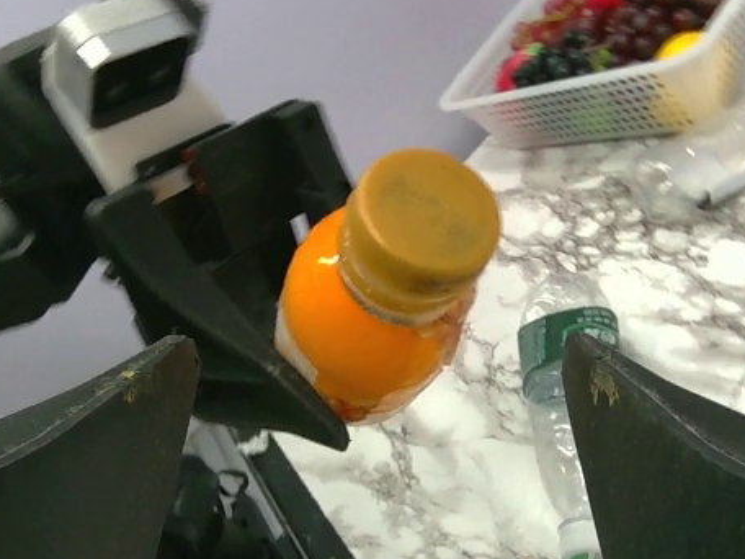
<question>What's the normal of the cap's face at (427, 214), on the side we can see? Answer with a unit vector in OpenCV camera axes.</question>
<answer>[0.18, -0.48, -0.86]</answer>
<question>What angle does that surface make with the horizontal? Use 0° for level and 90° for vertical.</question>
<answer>54°.</answer>
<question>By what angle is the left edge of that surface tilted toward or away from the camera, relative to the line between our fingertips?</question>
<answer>13° toward.</answer>
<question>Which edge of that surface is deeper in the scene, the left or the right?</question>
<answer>Right.</answer>
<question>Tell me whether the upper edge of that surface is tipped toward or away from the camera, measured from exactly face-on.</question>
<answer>Away.</answer>
